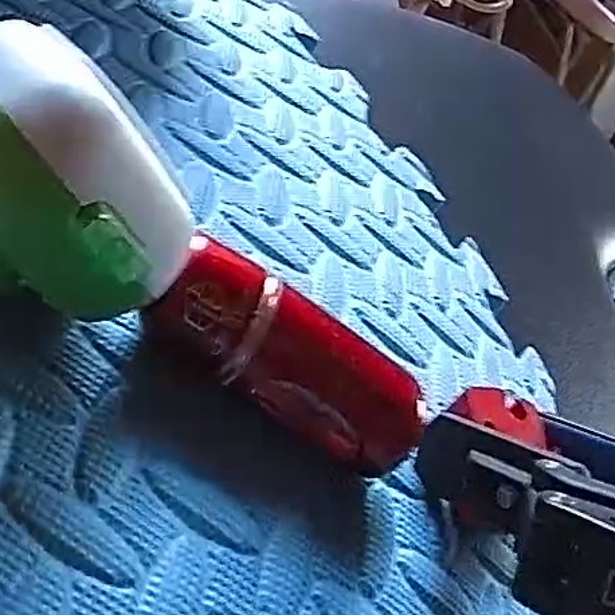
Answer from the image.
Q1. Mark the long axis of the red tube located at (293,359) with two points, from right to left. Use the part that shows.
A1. (409,455) and (170,269)

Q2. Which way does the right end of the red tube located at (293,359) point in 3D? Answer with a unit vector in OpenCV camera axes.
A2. x=0.79, y=0.54, z=0.30

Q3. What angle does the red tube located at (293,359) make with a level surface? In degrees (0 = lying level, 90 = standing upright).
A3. 4 degrees

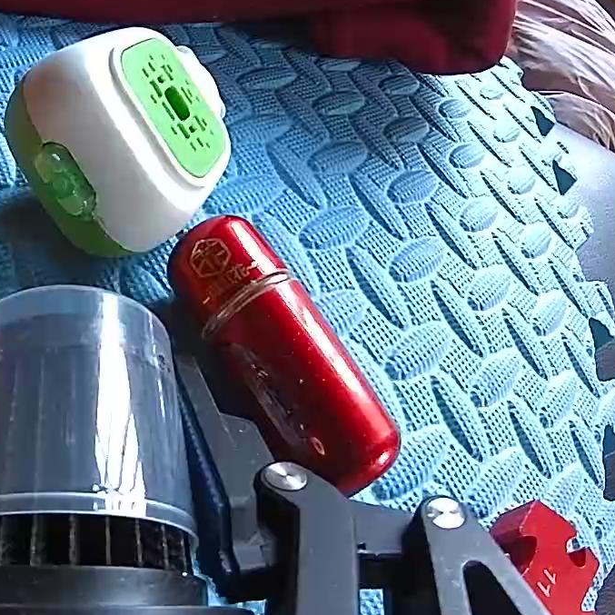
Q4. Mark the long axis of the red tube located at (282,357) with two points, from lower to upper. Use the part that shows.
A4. (365,486) and (193,229)

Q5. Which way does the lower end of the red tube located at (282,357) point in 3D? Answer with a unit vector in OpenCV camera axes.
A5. x=0.59, y=0.78, z=-0.19

